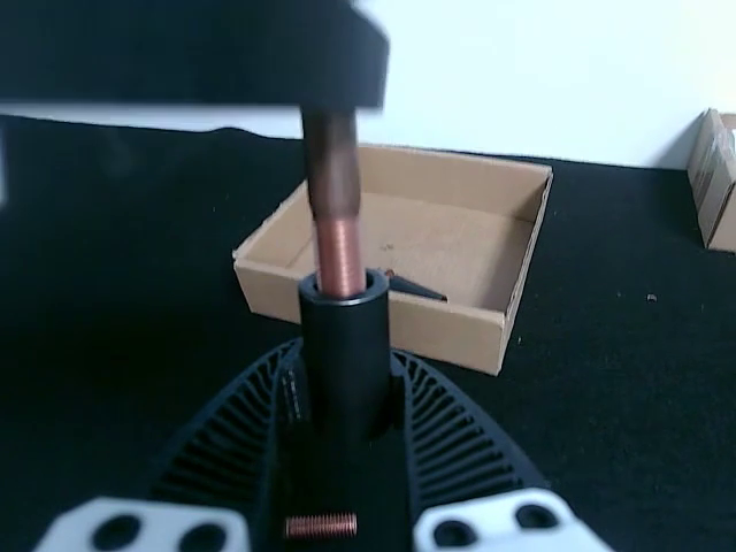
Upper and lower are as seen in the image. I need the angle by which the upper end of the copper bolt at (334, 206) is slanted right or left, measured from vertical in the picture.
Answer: Left by 5 deg.
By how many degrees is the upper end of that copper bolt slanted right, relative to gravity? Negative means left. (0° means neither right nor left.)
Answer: 3
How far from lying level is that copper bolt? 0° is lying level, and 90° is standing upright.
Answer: 75 deg.
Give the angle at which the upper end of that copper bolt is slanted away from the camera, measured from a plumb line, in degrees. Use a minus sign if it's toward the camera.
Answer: 15
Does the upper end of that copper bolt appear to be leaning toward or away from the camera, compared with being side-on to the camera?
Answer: Toward the camera.
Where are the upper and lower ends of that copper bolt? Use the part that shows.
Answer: (326, 111) and (342, 296)
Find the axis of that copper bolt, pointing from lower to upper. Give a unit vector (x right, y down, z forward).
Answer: x=-0.05, y=-0.90, z=-0.43
